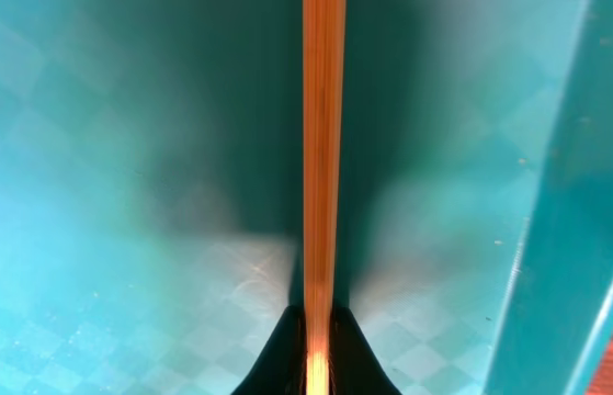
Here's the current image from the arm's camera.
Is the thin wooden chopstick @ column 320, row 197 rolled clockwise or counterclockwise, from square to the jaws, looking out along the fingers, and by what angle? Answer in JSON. {"direction": "none", "degrees": 0}
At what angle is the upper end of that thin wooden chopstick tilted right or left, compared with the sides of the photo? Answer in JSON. {"direction": "right", "degrees": 1}
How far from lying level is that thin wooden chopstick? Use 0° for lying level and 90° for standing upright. 4°
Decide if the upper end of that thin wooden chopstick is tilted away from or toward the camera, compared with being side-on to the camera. toward
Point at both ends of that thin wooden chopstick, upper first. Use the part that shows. column 323, row 0 and column 316, row 394
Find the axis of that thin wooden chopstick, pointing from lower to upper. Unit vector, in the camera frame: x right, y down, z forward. x=0.00, y=-0.93, z=-0.37
